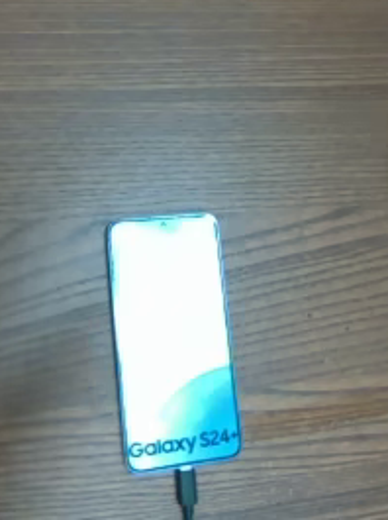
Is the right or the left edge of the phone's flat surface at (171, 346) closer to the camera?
the left edge
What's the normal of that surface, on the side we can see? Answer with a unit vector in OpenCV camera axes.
(0.22, -0.08, -0.97)
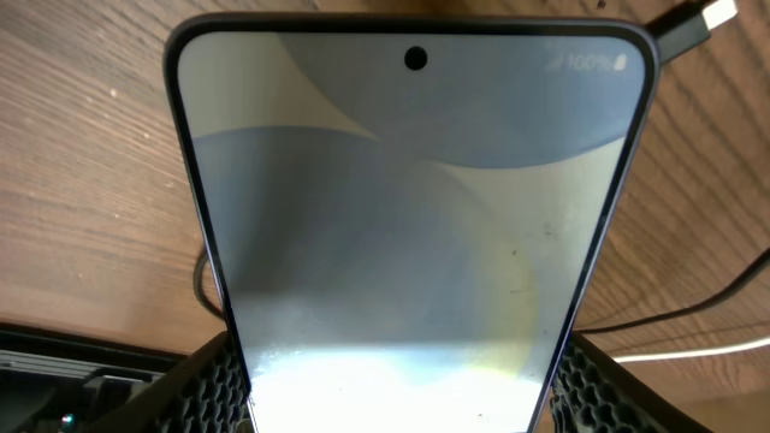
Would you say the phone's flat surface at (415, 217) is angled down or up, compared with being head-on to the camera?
down
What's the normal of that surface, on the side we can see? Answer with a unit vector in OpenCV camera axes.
(-0.01, 0.47, -0.88)
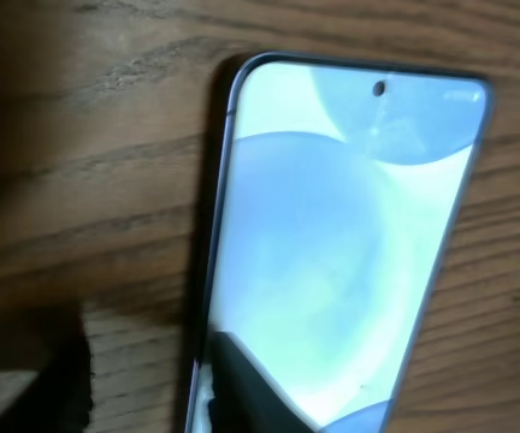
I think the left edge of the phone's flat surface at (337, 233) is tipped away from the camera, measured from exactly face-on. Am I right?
no
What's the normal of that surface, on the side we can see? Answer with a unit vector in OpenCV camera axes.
(0.52, 0.30, -0.80)
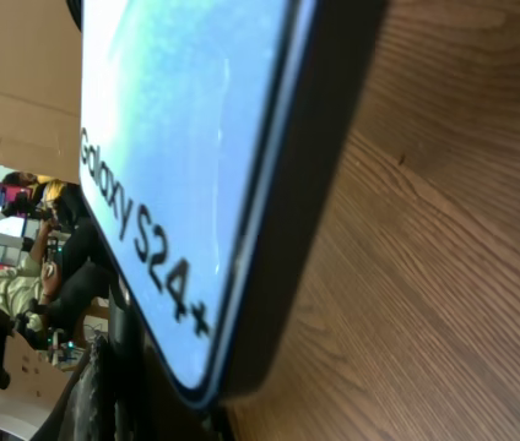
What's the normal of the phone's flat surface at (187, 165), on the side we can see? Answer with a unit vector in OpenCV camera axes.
(-0.79, 0.04, -0.61)
